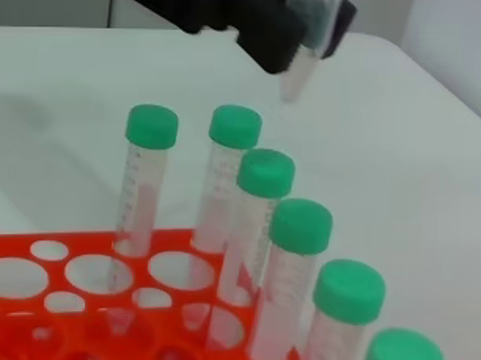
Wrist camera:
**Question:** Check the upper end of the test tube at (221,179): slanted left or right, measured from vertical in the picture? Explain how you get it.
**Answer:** Ends: upper (235,105); lower (207,252)
Result: right

